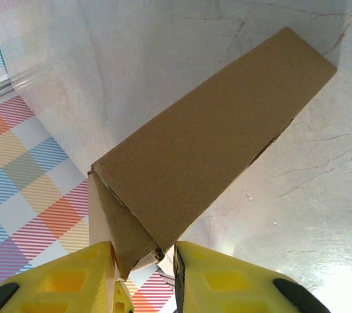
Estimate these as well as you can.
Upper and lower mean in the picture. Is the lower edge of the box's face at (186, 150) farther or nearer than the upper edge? nearer
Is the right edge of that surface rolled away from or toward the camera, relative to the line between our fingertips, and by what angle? 3° away from the camera
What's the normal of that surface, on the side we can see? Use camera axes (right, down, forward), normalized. (0.16, -0.47, -0.87)
